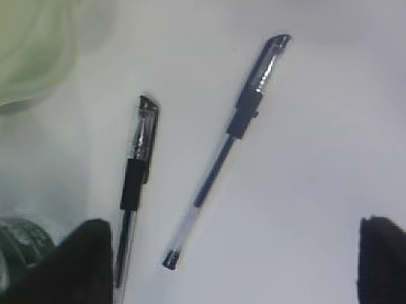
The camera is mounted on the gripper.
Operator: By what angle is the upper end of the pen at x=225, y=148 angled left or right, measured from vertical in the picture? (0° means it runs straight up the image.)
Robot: Right by 26°.
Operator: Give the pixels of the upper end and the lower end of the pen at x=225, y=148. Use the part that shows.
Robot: x=283, y=32 and x=166, y=267
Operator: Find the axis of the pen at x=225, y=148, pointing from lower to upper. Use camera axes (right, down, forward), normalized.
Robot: [0.45, -0.89, -0.02]
